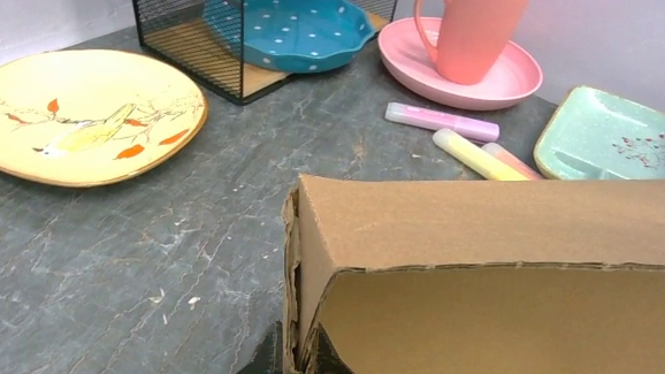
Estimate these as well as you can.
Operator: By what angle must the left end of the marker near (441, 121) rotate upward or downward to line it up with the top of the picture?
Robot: turn it 12 degrees downward
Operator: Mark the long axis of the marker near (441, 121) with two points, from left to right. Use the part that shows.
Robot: (386, 110) and (499, 134)
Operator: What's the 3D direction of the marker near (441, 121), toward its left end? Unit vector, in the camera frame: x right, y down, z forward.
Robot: x=-0.97, y=-0.23, z=0.11
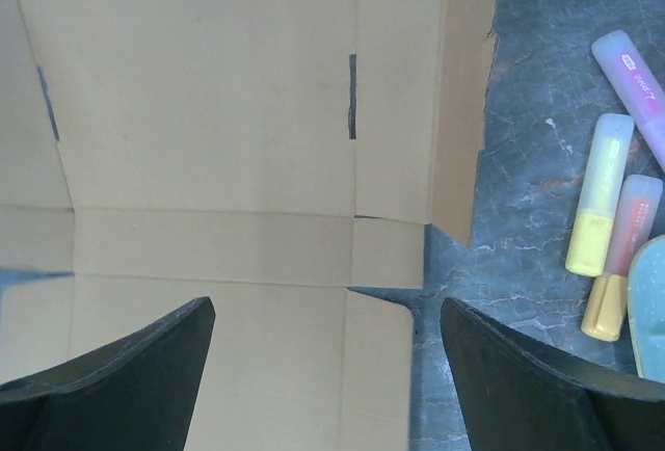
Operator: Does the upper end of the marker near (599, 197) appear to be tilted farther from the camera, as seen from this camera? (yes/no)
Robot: yes
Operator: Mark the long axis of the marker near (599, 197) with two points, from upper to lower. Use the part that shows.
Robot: (617, 113) and (582, 275)
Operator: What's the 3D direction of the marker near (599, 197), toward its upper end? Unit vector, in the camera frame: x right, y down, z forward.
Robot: x=0.27, y=-0.95, z=0.15
